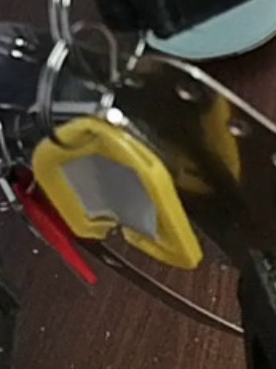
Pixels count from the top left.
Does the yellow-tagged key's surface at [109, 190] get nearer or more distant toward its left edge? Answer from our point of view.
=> more distant
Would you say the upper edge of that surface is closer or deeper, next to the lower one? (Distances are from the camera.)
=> closer
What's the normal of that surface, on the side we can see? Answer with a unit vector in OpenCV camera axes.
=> [-0.25, 0.69, -0.68]
